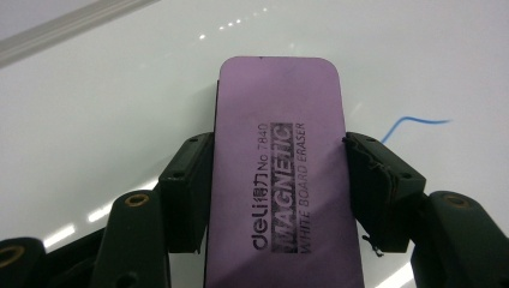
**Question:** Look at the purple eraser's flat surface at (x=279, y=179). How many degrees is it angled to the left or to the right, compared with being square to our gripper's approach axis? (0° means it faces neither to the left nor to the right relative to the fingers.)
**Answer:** right by 1°

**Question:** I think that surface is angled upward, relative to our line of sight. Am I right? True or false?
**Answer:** true

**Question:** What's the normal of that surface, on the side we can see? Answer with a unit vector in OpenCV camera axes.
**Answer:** [0.01, -0.35, -0.94]

